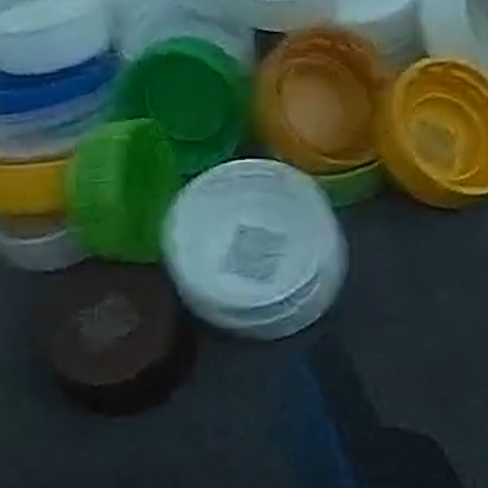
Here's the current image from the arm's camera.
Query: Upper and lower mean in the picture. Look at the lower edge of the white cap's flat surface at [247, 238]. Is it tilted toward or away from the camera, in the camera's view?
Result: toward
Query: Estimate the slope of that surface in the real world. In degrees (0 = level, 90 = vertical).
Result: 18 degrees
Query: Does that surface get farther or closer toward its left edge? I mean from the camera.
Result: farther
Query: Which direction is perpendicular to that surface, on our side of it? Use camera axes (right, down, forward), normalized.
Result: (-0.25, -0.18, -0.95)
